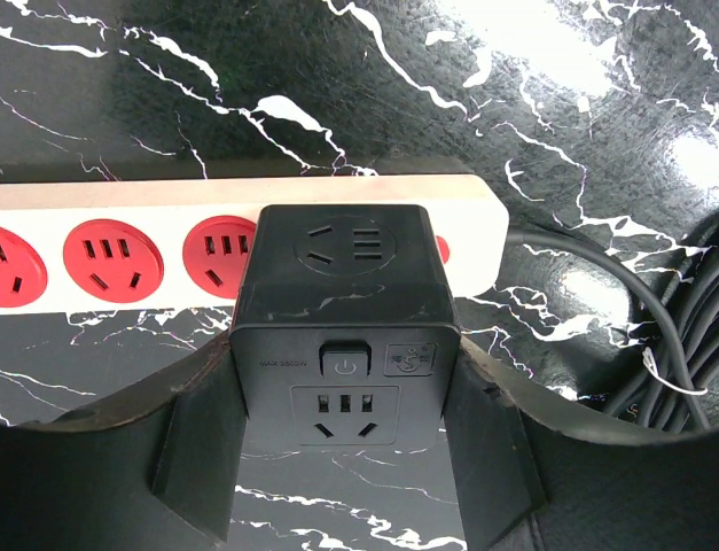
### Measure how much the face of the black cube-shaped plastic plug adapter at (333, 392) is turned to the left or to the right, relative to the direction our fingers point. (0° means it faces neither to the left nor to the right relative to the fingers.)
0°.

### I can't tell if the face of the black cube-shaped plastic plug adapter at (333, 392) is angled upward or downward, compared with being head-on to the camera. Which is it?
Down.

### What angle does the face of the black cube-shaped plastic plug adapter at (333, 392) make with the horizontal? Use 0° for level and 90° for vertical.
5°.

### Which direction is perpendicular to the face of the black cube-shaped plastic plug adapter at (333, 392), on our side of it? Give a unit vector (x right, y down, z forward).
x=0.01, y=0.55, z=-0.83

